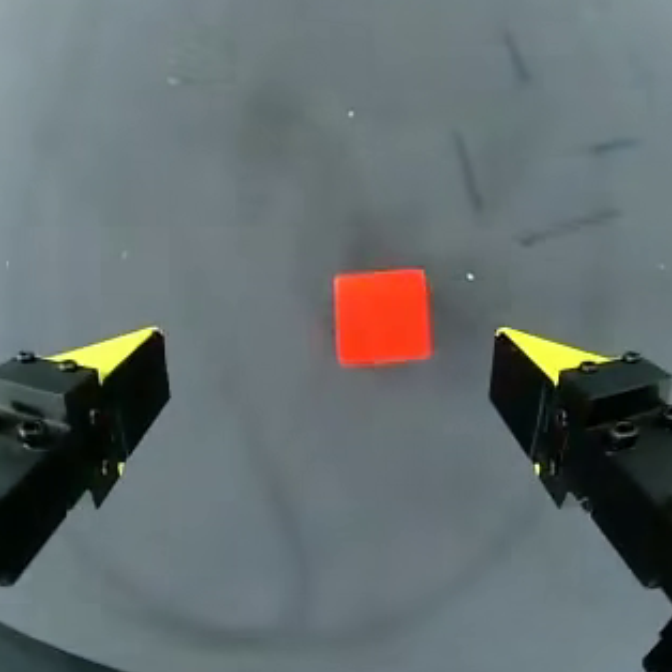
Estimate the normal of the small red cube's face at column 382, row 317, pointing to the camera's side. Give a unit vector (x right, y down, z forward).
x=0.00, y=-0.03, z=-1.00

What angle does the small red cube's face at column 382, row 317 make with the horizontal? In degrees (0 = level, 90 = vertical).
1 degree.

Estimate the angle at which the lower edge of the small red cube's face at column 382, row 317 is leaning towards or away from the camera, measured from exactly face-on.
4 degrees towards.

